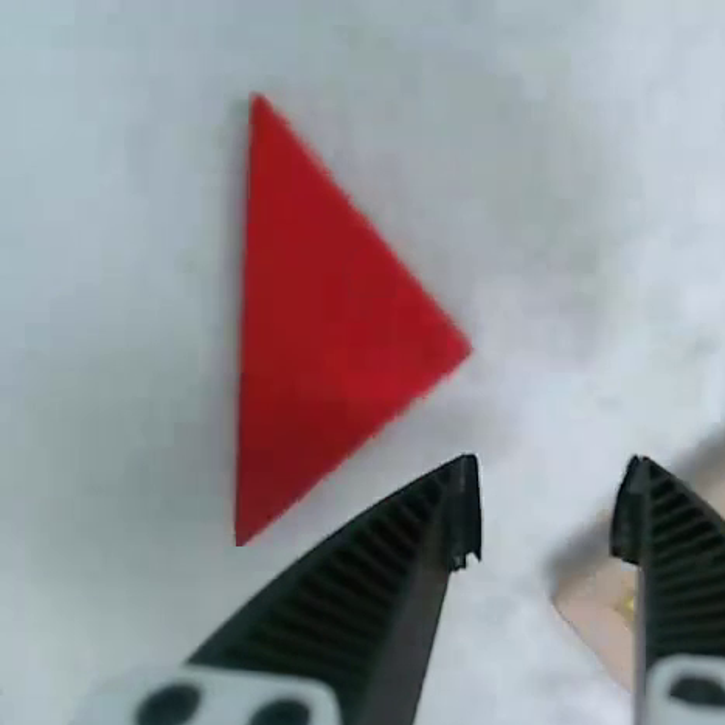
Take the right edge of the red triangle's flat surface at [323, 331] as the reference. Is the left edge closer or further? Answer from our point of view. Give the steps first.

Normal (right, down, forward): [-0.26, 0.20, -0.95]
Result: Further.

